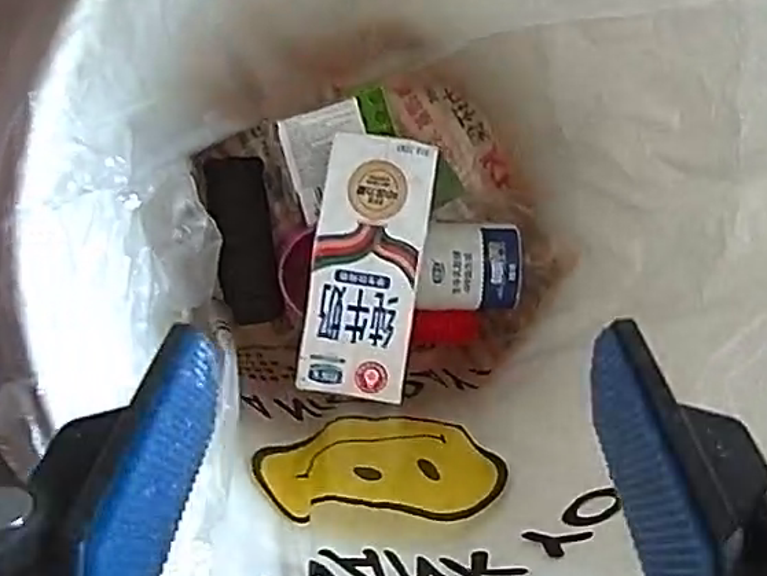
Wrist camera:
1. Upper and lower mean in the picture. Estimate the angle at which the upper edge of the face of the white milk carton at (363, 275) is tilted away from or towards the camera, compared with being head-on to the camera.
towards the camera by 3 degrees
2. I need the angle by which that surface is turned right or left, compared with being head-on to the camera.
right by 7 degrees
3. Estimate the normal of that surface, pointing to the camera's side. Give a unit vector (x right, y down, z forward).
[0.14, 0.07, -0.99]
